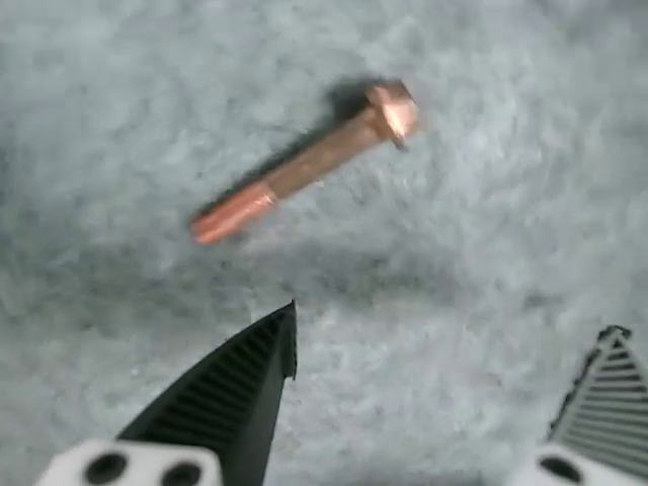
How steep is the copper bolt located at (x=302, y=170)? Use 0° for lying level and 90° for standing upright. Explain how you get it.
Ends: left (x=194, y=237); right (x=413, y=100)
Axis, right to left (right, down, forward): (-0.82, 0.45, 0.35)
Up: (-0.06, 0.36, -0.93)
Result: 7 deg
